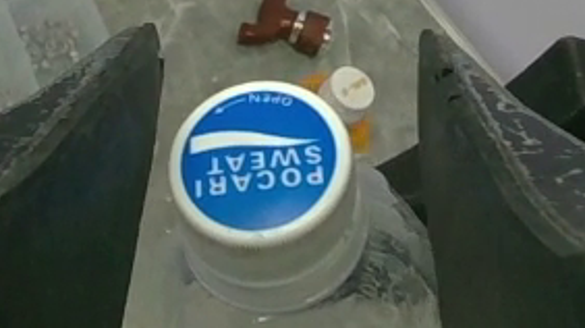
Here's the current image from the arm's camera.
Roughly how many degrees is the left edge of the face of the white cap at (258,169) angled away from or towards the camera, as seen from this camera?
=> 8° away
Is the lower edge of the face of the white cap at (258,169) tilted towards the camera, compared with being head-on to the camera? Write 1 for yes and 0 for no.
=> 1
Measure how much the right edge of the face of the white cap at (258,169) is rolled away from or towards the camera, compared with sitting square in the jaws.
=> 4° towards
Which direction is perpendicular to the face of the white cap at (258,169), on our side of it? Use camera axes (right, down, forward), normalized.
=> (-0.09, -0.41, -0.90)
